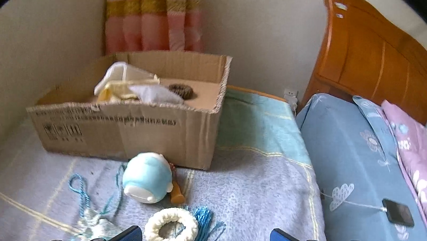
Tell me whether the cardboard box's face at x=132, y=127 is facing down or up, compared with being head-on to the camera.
down
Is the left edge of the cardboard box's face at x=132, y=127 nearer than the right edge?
no
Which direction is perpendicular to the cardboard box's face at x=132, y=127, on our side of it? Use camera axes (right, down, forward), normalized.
x=-0.10, y=0.52, z=-0.85
